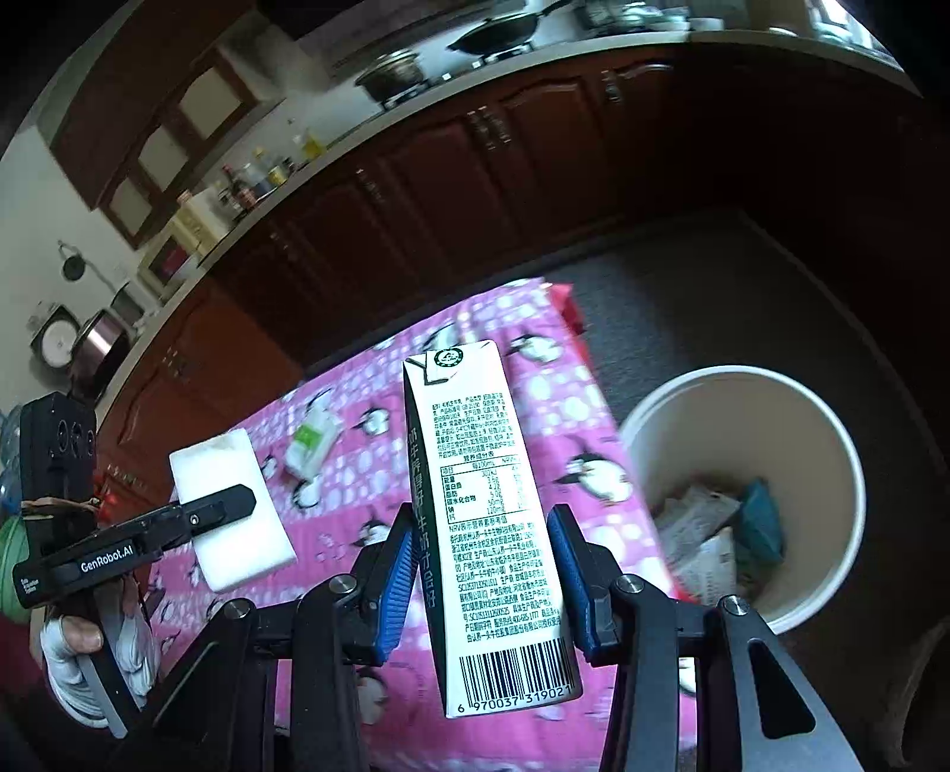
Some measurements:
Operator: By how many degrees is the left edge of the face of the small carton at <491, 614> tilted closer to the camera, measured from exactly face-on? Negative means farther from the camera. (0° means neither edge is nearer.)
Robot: 0
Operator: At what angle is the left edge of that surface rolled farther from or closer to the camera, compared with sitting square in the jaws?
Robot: 3 deg farther from the camera
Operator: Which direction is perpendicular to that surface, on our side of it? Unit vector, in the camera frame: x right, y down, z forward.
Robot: (-0.05, -0.60, -0.80)
